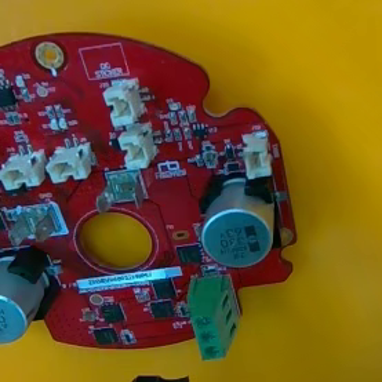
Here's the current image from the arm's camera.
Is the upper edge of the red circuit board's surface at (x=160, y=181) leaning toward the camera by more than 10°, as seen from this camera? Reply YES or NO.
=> YES
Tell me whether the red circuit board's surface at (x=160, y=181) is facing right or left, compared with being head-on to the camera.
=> left
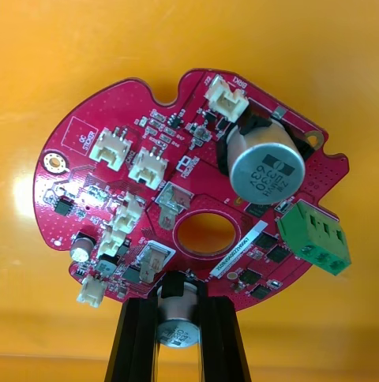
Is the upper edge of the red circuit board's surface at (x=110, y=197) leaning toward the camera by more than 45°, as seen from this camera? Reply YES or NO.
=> NO
